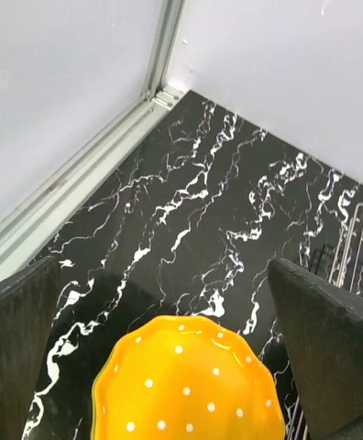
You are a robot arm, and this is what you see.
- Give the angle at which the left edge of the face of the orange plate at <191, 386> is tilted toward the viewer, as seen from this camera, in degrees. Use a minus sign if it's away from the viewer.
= 18
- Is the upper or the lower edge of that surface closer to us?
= The lower edge.
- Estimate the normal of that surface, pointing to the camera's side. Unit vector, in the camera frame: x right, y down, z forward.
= [0.27, -0.60, -0.75]
